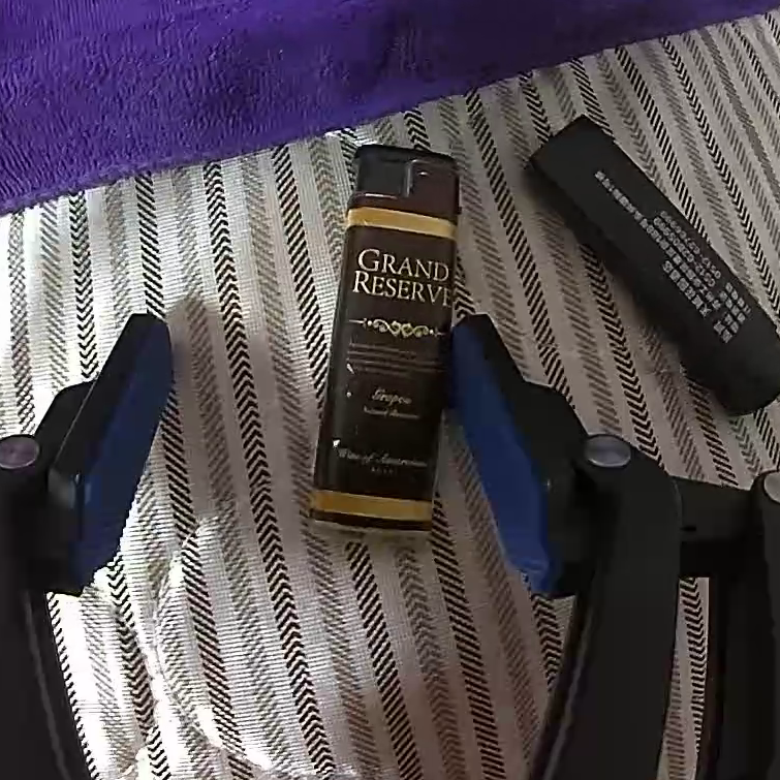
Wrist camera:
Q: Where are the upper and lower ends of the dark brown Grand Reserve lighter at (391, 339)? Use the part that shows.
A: (407, 148) and (369, 529)
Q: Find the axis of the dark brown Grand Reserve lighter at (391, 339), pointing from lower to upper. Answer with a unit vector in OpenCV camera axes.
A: [0.10, -0.99, 0.10]
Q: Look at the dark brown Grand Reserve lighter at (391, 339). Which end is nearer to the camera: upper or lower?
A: The lower end
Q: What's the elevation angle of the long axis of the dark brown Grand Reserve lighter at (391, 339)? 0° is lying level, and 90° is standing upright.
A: 2°
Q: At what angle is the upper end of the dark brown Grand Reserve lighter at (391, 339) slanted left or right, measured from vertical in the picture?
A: 6° right
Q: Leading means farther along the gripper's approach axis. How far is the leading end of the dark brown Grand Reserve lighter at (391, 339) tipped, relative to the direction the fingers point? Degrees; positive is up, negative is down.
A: 50
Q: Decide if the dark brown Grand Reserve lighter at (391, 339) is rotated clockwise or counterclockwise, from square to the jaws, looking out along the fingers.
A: Clockwise
